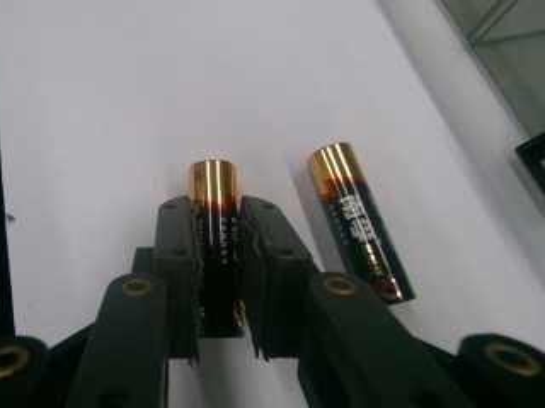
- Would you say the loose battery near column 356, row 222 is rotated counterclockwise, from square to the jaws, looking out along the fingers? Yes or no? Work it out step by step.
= Ends: upper column 323, row 146; lower column 392, row 304
Axis, lower to upper (right, down, forward): [-0.31, -0.90, 0.31]
Fingers: [-0.23, -0.31, 0.92]
Result: yes
